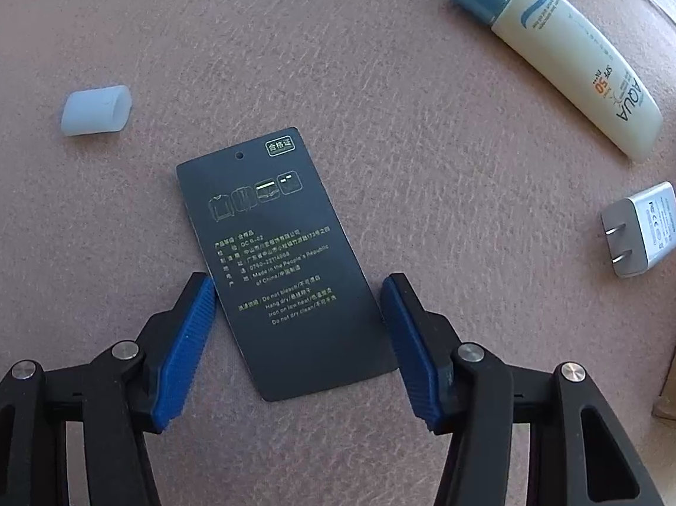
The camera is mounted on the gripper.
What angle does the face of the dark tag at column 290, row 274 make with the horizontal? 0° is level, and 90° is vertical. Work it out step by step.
Normal (right, down, forward): [0.11, -0.14, -0.98]
Up: [0.10, -0.14, -0.99]
Result: 1 degree

